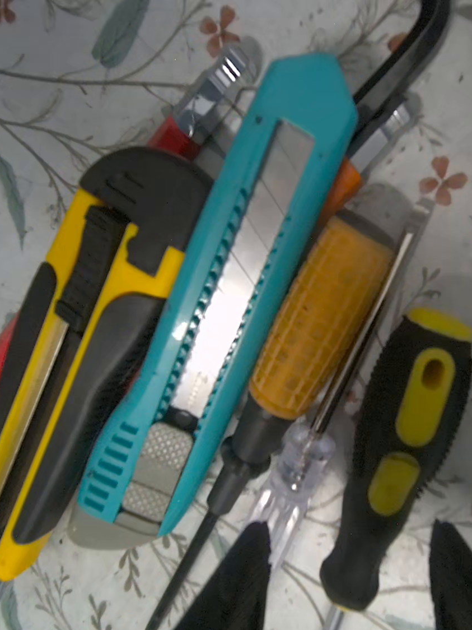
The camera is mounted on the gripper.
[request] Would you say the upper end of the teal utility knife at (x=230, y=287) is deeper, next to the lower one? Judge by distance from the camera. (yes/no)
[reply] No
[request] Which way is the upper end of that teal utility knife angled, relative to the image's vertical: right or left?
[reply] Right
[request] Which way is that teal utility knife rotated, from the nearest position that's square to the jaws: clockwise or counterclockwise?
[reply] Clockwise
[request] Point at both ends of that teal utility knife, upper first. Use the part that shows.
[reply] (x=330, y=55) and (x=124, y=532)
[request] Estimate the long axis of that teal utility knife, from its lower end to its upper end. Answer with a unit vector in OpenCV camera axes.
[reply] (0.39, -0.84, -0.37)
